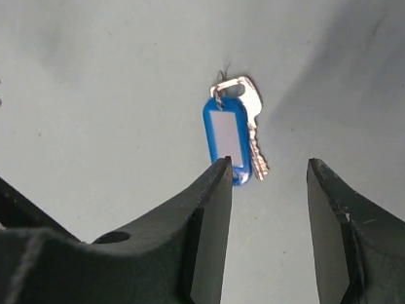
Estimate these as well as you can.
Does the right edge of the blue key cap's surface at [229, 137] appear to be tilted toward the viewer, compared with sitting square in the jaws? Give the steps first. Normal (right, down, forward): x=-0.45, y=0.41, z=-0.80
Line between the fingertips: x=0.98, y=0.00, z=-0.19
Result: Yes.
